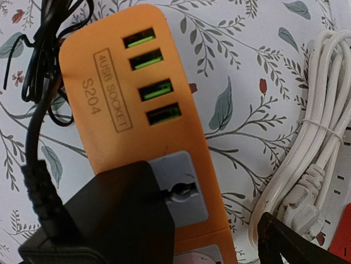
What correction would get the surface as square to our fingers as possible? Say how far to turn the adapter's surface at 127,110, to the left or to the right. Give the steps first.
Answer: Normal (right, down, forward): (0.03, 0.14, -0.99)
Fingers: (0.00, -0.42, 0.91)
Result: Turn it 2° left
